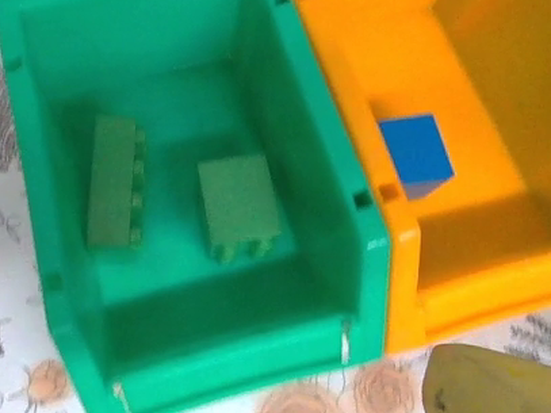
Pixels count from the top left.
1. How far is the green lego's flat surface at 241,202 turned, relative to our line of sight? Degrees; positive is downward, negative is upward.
-17
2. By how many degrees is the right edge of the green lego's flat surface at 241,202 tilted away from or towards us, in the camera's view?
away from us by 6°
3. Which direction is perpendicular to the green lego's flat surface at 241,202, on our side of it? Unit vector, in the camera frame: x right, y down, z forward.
(0.15, -0.29, -0.94)
